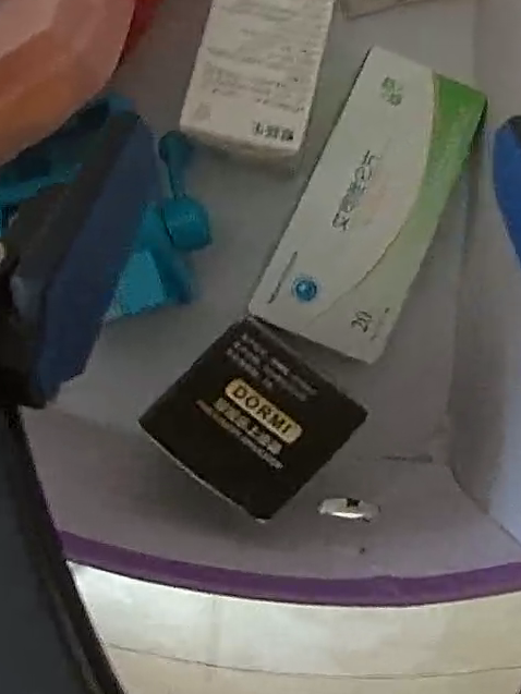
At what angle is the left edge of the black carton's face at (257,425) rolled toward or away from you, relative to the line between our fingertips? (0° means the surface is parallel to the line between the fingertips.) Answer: Toward by 3°.
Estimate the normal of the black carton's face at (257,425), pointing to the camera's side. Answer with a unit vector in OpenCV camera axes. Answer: (-0.04, 0.01, -1.00)
